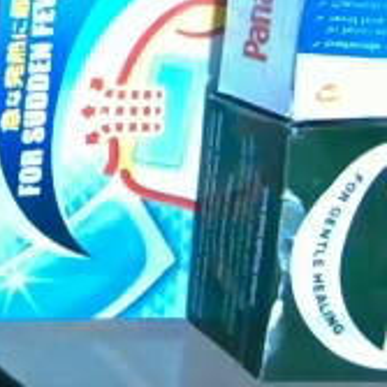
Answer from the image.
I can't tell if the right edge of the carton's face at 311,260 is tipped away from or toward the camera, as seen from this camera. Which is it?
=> Away
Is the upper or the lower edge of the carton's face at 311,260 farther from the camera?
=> Lower
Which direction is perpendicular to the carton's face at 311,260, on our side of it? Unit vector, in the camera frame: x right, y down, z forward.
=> x=0.53, y=0.38, z=-0.75
